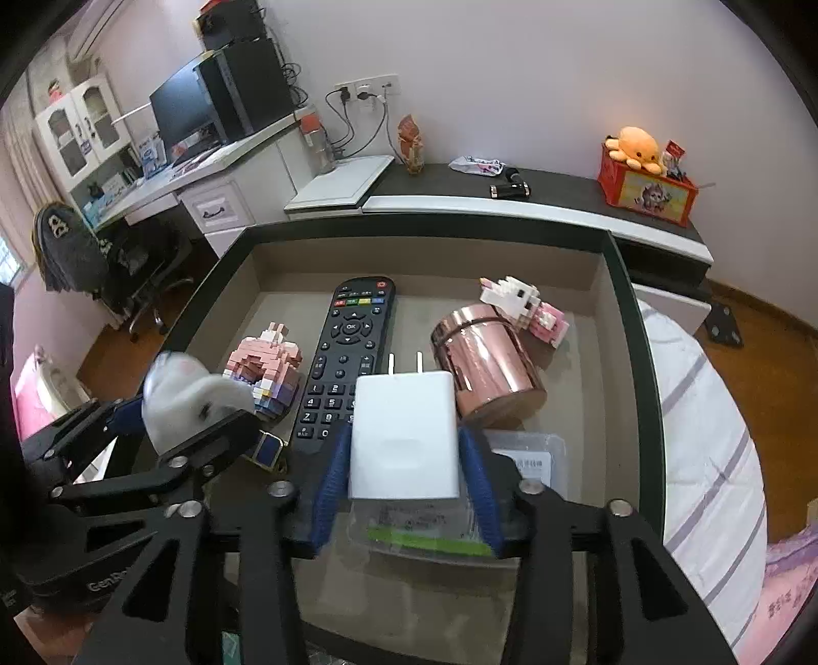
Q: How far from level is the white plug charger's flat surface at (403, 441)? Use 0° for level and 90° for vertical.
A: 2°
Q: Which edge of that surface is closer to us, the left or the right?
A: right
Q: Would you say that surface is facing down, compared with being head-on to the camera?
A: no
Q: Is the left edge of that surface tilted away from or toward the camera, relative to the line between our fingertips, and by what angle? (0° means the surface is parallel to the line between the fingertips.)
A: 9° away
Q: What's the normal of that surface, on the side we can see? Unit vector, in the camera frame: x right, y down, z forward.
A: [-0.14, -0.63, -0.76]
